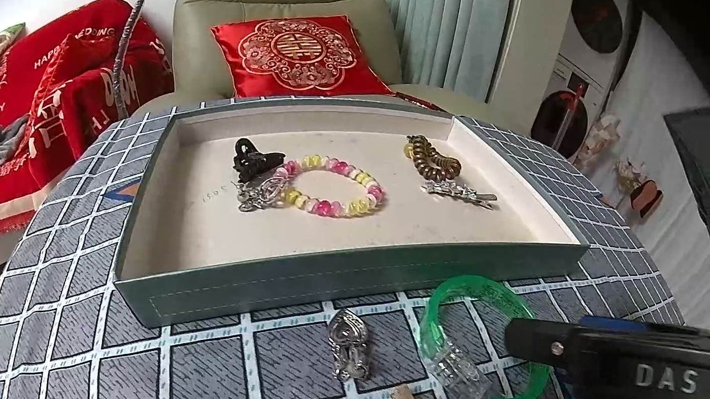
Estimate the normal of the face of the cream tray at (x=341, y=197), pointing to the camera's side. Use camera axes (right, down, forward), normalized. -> [0.16, -0.82, -0.55]
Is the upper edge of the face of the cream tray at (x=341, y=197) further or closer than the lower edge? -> Further
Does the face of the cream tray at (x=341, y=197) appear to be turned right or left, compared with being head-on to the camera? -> Right
